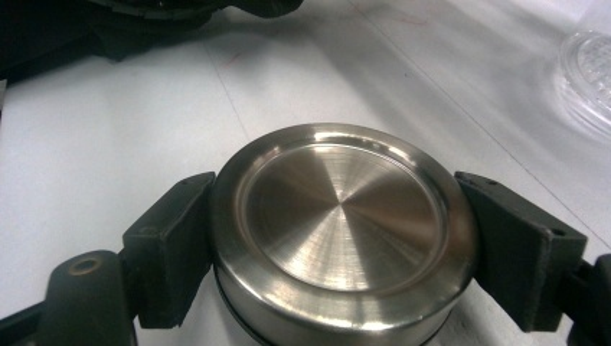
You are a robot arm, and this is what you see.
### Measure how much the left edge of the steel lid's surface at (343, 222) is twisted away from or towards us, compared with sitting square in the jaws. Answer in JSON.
{"direction": "away", "degrees": 1}

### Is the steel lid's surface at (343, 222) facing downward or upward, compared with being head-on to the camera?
Up

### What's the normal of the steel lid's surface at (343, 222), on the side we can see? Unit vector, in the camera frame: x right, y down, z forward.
(0.00, -0.61, -0.79)

